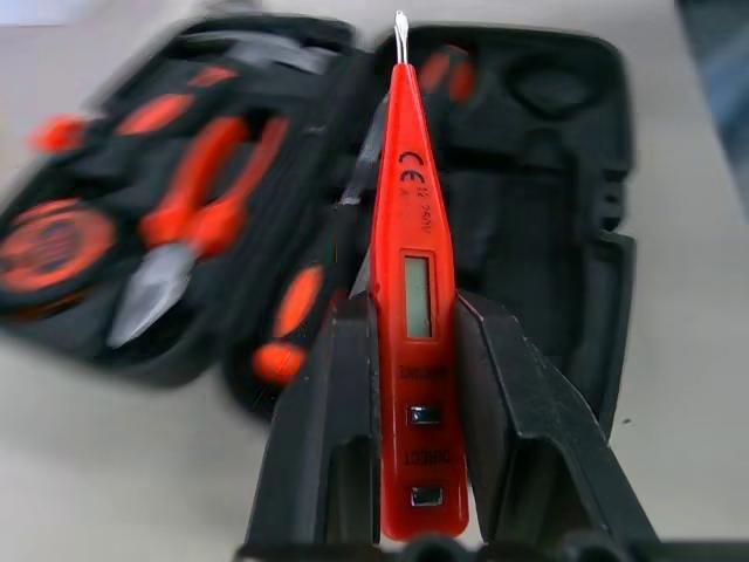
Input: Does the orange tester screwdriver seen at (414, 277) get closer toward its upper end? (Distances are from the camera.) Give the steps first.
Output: Ends: upper (401, 12); lower (425, 540)
Axis, lower to upper (right, down, forward): [-0.01, -0.91, 0.41]
Result: nope
